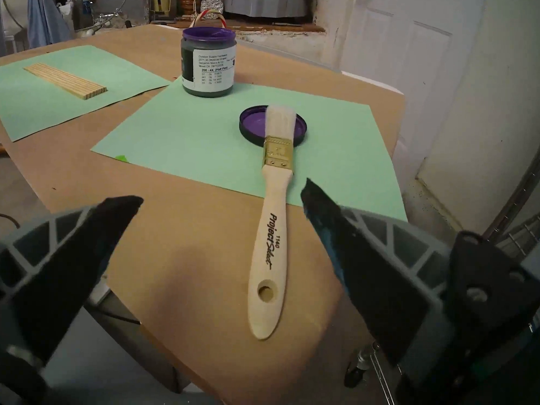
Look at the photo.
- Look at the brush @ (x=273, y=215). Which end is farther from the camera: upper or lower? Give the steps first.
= Ends: lower (x=259, y=339); upper (x=282, y=106)
Axis, upper to lower (right, down, forward): [-0.10, 0.80, -0.60]
Result: The upper end.
